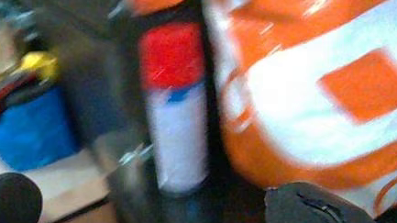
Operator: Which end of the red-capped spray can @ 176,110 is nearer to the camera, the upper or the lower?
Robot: upper
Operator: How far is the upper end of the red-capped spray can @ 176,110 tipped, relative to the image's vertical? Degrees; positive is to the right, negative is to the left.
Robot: -5
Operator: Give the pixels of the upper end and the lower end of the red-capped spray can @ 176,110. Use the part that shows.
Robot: 168,23 and 184,193
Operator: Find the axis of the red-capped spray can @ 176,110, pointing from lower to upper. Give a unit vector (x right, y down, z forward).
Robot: (-0.06, -0.89, -0.46)
